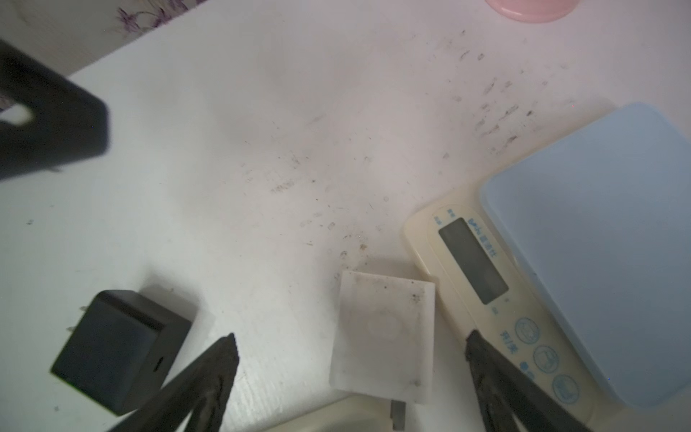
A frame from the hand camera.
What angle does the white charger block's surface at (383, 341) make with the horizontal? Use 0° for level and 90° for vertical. 3 deg
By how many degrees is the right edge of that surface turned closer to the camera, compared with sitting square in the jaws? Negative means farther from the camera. 6
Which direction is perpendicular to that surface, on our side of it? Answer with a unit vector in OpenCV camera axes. [-0.11, -0.25, -0.96]
